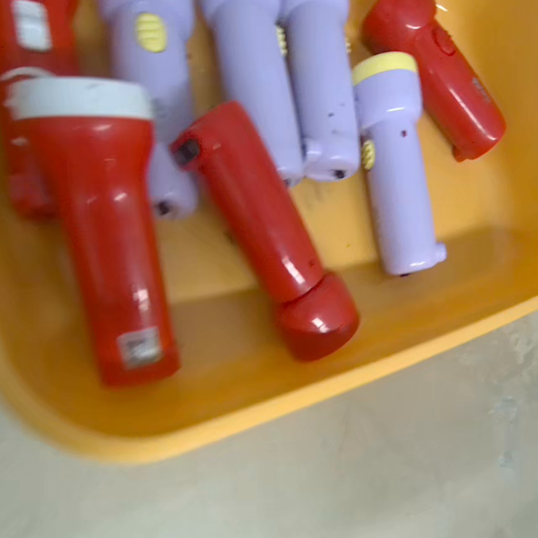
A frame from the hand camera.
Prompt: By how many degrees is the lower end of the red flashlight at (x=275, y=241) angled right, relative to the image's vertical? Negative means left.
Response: 30

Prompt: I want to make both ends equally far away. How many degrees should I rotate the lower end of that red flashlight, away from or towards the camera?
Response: Turn it towards the camera by 8 degrees

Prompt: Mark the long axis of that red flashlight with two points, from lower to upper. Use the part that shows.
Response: (x=337, y=349) and (x=204, y=115)

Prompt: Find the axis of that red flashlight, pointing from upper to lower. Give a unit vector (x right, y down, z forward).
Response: [0.52, 0.84, 0.17]

